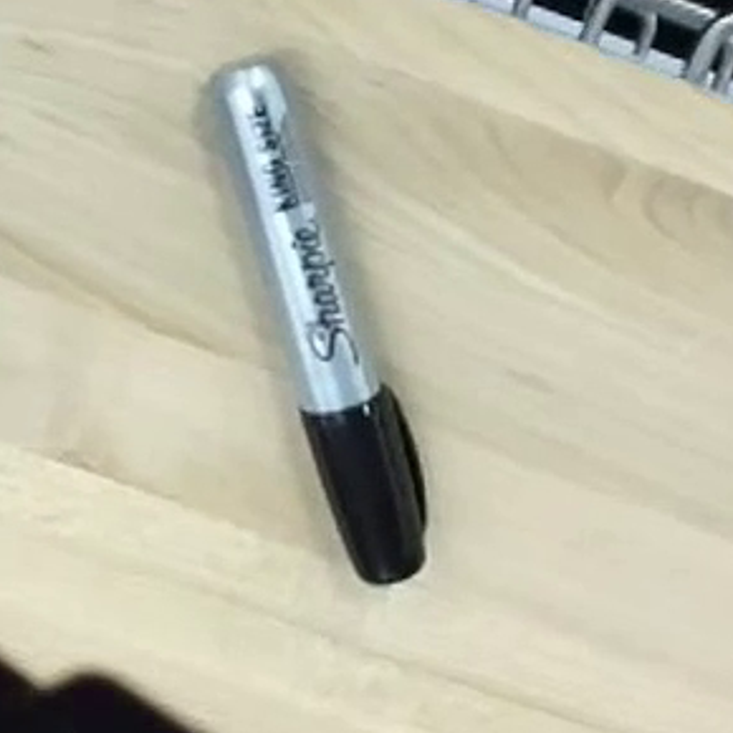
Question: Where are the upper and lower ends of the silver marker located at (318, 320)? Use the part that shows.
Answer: (233, 66) and (405, 581)

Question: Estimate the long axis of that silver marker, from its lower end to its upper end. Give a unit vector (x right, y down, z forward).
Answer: (-0.30, -0.92, -0.27)

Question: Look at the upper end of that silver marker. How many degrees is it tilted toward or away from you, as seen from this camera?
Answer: 14 degrees toward me

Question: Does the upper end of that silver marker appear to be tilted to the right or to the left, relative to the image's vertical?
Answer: To the left

